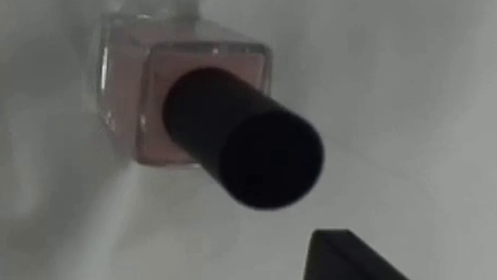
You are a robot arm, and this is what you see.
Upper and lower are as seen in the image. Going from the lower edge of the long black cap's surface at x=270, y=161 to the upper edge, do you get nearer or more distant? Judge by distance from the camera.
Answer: nearer
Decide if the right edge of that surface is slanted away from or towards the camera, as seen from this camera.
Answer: away
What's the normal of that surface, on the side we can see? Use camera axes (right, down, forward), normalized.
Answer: [0.28, 0.22, -0.93]
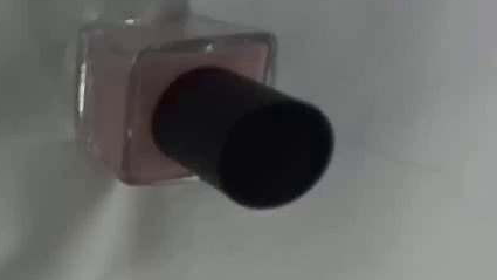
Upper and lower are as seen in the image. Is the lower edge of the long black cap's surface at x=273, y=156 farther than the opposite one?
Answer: yes
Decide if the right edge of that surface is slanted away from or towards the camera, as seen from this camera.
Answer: away
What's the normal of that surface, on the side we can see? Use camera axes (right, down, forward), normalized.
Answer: [0.32, 0.18, -0.93]
